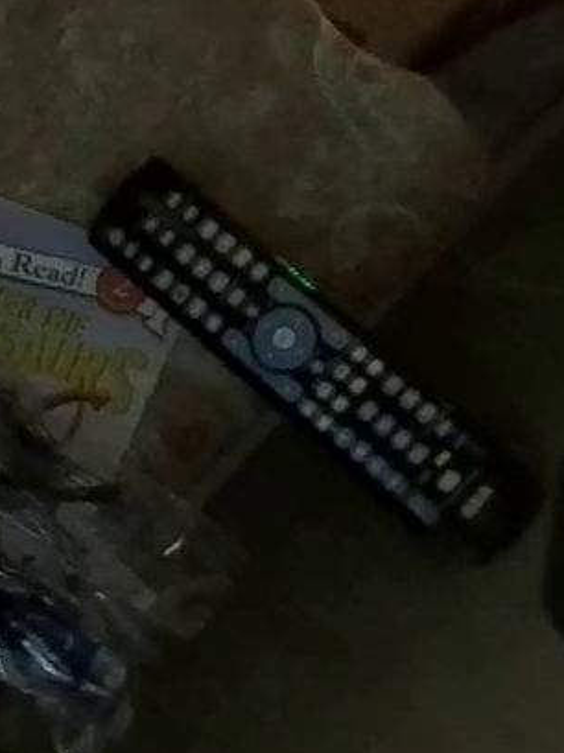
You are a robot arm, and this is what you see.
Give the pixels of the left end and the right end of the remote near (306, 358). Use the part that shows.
(116, 190) and (513, 540)

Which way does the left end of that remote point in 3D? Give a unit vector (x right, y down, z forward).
x=-0.72, y=-0.67, z=0.18

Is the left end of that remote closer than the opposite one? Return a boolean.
false

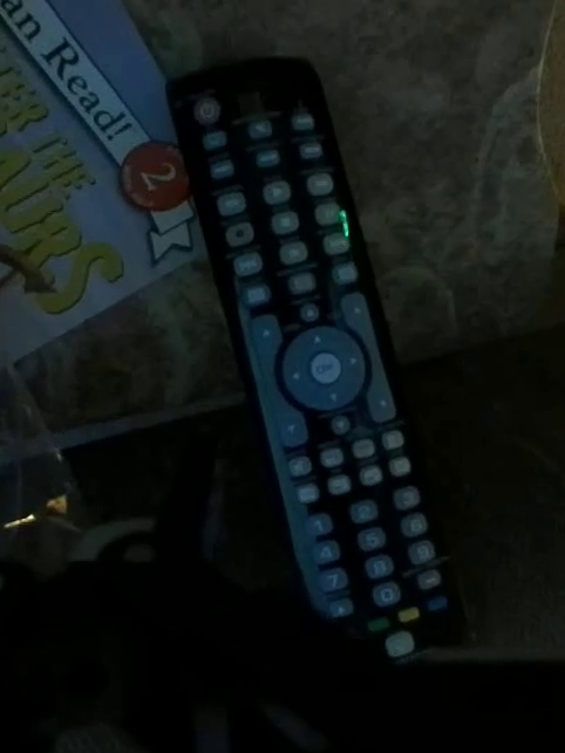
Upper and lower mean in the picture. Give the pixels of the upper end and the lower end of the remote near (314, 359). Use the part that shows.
(236, 62) and (393, 661)

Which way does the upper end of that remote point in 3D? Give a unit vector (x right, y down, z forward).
x=-0.25, y=-0.97, z=0.04

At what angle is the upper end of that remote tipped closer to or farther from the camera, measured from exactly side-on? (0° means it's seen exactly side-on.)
3 deg farther

